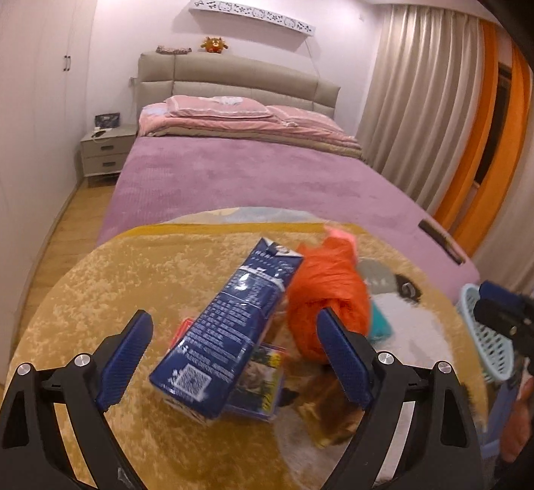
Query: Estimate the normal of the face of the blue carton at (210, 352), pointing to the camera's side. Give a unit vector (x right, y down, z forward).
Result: (0.20, -0.74, -0.64)
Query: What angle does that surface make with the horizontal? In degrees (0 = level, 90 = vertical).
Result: 2 deg
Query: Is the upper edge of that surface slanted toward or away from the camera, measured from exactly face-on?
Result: Away
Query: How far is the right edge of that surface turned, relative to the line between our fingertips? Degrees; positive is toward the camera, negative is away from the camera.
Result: -5
